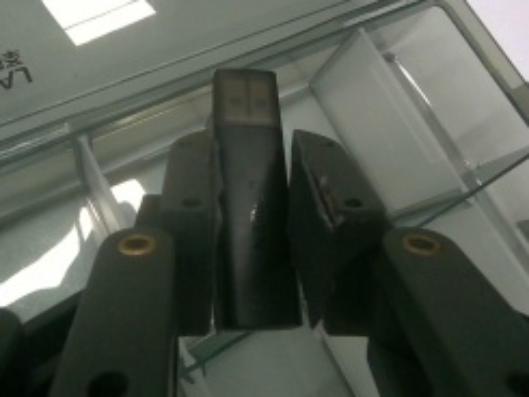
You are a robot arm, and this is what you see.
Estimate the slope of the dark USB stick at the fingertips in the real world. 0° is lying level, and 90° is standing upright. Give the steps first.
Ends: upper [242, 70]; lower [261, 328]
Axis, lower to upper (right, down, forward): (-0.07, -0.88, 0.48)
Up: (0.33, -0.23, -0.92)
Result: 15 degrees
